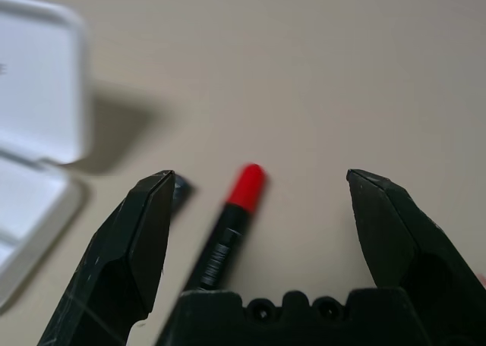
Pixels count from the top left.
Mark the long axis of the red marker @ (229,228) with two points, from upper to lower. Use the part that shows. (260,166) and (196,296)
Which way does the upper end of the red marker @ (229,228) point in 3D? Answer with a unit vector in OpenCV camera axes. x=0.41, y=-0.78, z=0.47
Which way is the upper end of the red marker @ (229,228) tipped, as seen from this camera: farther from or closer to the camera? Farther.
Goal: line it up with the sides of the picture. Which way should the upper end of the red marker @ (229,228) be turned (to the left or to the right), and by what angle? Turn it 26 degrees left.
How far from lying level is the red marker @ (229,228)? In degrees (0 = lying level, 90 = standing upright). 0 degrees.
